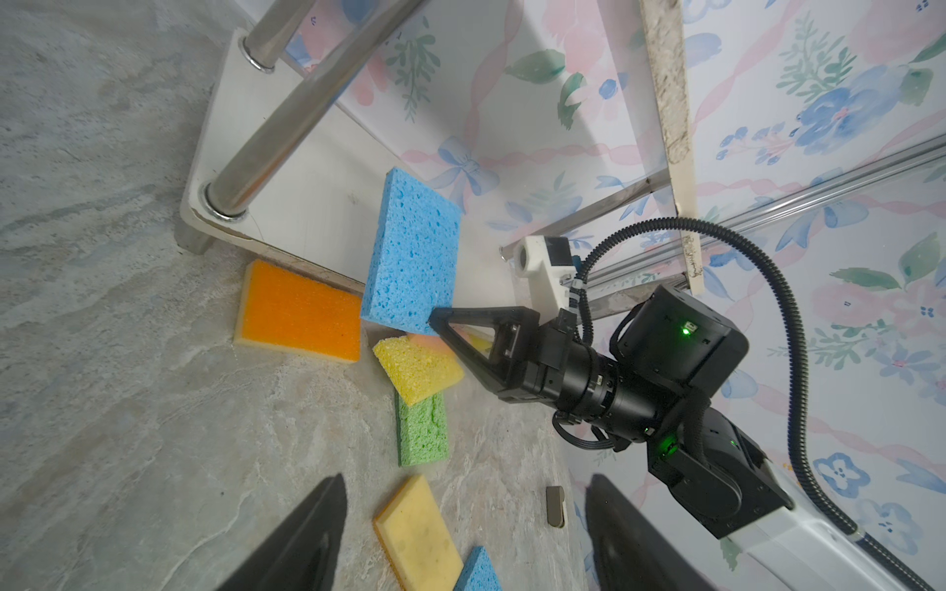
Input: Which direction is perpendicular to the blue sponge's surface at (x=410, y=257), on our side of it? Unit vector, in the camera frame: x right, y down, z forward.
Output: [0.69, -0.16, -0.70]
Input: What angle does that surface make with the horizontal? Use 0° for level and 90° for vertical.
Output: 18 degrees
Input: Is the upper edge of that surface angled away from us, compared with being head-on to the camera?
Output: Yes
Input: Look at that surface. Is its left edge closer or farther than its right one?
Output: Closer
